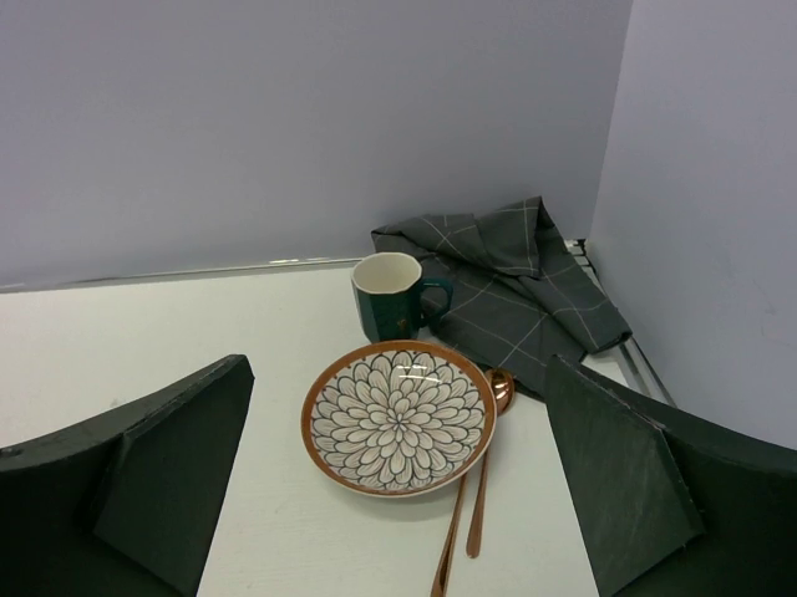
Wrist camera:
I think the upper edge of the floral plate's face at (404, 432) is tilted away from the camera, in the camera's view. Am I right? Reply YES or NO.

YES

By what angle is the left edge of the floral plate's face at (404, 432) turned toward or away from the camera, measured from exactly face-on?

away by 4°

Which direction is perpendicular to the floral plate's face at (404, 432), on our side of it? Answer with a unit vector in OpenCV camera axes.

(-0.07, -0.77, -0.63)

